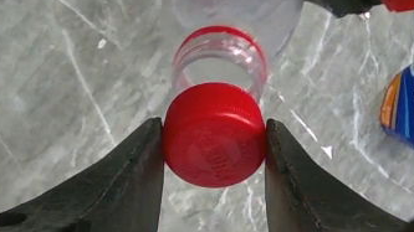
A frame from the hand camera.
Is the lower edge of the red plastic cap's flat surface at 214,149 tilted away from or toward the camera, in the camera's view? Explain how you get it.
Normal (right, down, forward): [0.05, 0.61, -0.79]
Result: away
